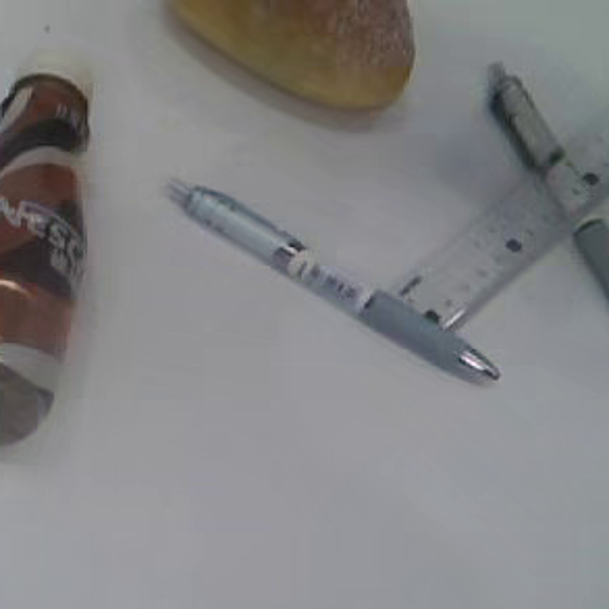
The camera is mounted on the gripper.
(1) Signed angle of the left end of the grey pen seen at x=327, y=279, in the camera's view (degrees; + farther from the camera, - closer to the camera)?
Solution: 4
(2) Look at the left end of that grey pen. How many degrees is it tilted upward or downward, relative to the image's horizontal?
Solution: upward by 31°
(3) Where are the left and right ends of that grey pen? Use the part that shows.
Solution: x=169, y=184 and x=496, y=381
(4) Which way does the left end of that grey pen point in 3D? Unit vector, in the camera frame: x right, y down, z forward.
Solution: x=-0.84, y=-0.54, z=0.08
